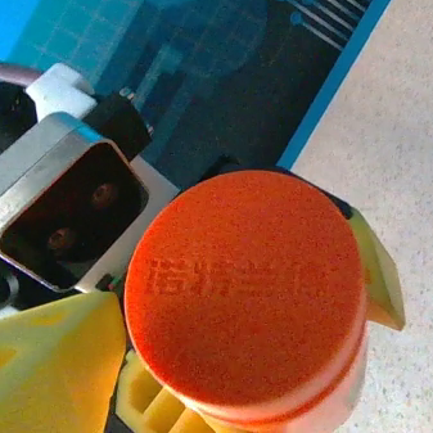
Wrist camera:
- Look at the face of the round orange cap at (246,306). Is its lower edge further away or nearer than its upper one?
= Nearer
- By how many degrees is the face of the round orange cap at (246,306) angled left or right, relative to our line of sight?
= Left by 5 degrees
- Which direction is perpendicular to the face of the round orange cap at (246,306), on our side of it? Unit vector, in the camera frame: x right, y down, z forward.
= x=-0.14, y=-0.44, z=-0.89
